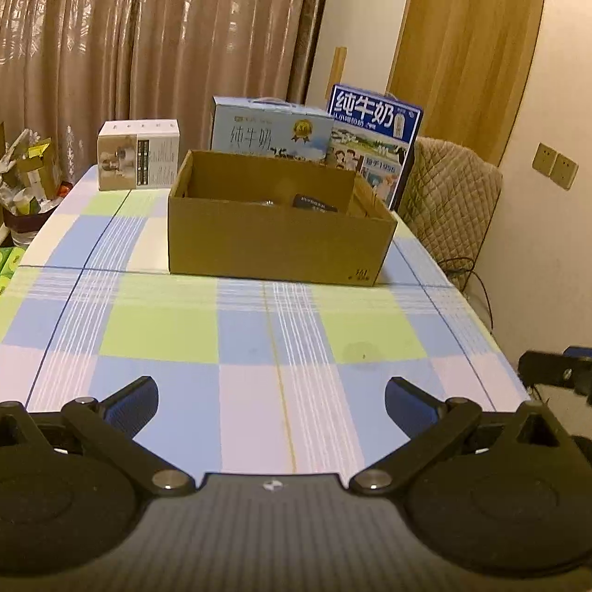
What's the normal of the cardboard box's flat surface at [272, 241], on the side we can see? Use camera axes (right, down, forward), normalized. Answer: x=0.13, y=0.67, z=-0.73
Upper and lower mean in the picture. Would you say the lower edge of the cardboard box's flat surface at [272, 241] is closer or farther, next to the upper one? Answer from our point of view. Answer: Farther
